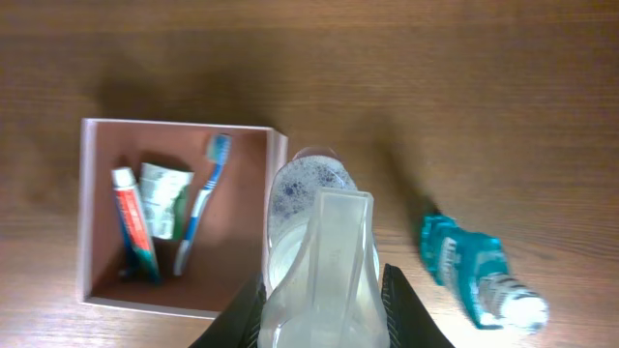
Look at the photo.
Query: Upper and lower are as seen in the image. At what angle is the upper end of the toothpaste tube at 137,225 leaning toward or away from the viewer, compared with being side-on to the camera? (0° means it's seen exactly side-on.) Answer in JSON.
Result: {"direction": "toward", "degrees": 20}
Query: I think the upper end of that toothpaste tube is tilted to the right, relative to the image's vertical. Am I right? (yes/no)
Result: No
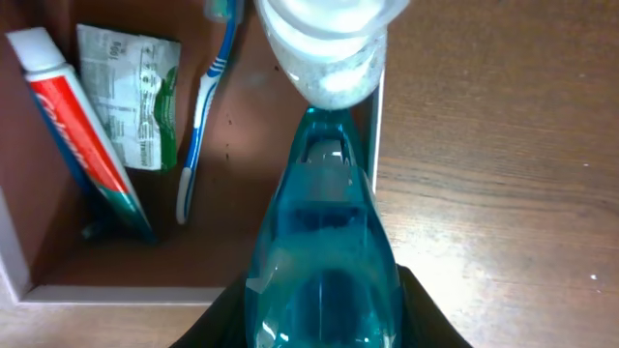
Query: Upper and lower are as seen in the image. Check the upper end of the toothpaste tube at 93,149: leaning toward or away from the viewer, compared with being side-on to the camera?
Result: Toward
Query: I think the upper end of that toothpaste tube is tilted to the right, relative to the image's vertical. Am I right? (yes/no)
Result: No
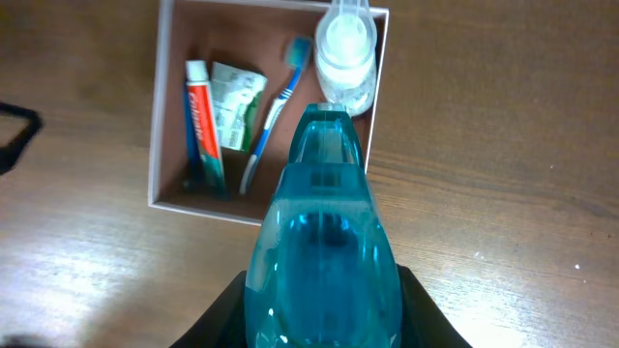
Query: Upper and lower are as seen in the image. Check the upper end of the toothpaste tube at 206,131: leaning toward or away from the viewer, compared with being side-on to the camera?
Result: Toward
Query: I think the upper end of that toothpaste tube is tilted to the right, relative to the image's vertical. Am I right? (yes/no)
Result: No
